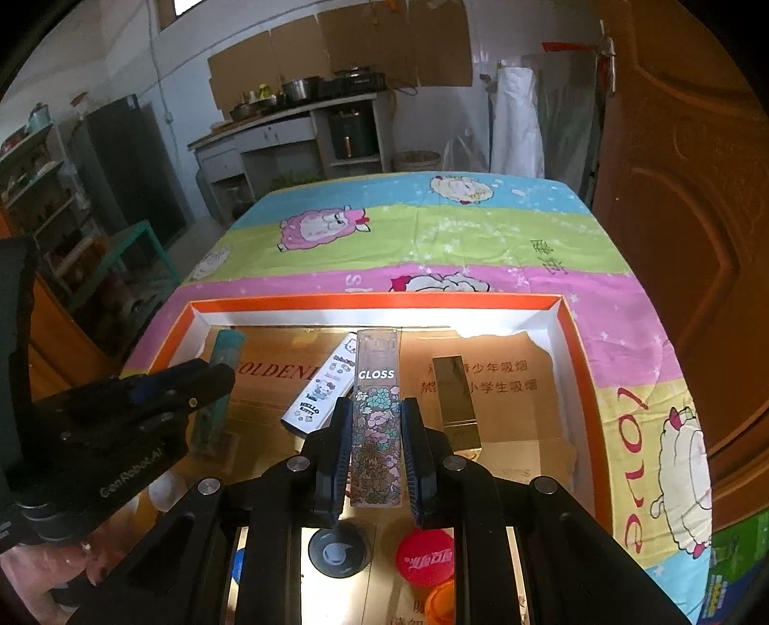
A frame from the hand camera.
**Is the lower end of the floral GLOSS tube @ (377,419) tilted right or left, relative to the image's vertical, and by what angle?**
1° right.

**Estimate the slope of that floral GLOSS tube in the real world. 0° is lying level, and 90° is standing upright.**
9°.

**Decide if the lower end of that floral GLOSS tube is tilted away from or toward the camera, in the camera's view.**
Toward.

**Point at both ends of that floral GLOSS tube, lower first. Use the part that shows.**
(379,508) and (376,329)

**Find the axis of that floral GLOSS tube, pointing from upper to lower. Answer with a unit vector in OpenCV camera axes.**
[0.03, 0.79, -0.62]

